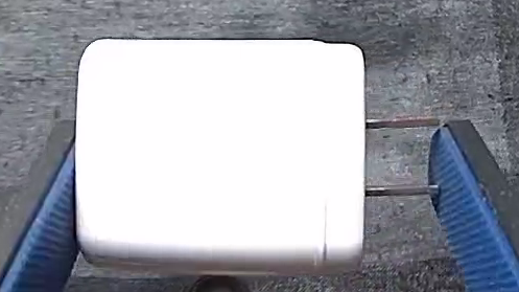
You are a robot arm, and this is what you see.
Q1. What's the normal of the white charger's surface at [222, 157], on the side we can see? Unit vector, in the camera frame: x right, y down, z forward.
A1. [-0.05, 0.06, -1.00]

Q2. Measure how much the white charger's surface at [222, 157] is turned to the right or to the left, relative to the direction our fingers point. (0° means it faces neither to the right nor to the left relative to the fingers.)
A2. 3° to the left

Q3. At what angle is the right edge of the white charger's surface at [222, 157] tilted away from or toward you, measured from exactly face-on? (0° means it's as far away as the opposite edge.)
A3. 6° toward me

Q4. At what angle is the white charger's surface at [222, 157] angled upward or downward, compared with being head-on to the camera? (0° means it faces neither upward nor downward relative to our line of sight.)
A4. 4° downward

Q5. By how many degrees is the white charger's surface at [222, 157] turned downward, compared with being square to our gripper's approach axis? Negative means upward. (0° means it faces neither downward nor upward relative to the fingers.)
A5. -27

